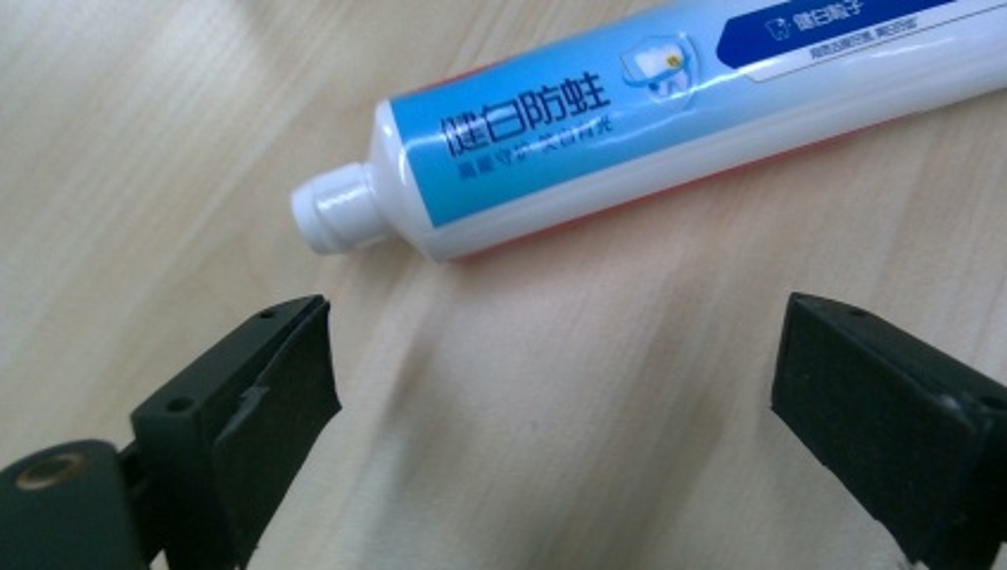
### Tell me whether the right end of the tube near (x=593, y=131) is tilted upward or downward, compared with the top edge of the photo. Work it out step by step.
Ends: right (x=1006, y=15); left (x=294, y=215)
Result: up

